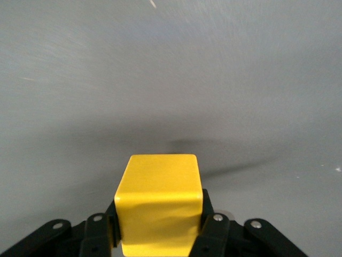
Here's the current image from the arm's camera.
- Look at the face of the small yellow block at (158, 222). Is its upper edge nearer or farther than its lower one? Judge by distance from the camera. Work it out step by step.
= Normal (right, down, forward): (-0.03, 0.30, -0.95)
Result: Nearer.
